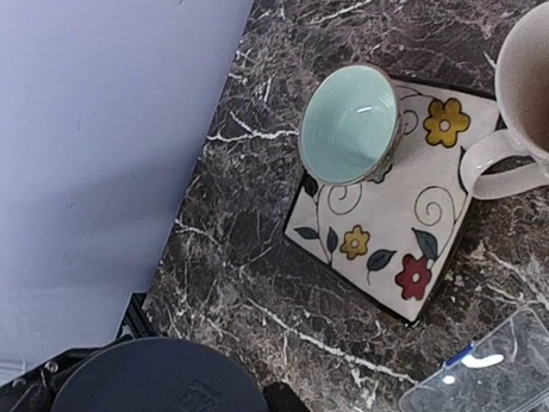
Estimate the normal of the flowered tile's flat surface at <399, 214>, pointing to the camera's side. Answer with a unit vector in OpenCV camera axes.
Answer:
(-0.74, -0.24, -0.63)
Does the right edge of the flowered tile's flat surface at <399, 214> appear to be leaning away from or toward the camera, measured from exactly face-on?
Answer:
Toward
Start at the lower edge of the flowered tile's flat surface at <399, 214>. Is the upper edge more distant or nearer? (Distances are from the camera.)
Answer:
More distant
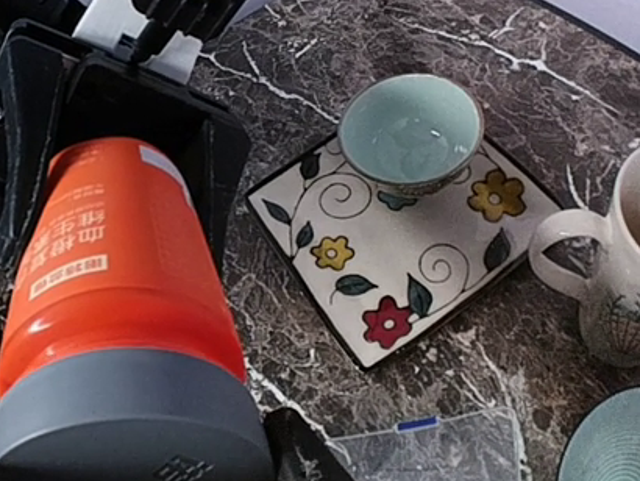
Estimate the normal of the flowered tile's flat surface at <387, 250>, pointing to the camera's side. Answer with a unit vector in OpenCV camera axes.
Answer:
(-0.18, -0.56, -0.81)
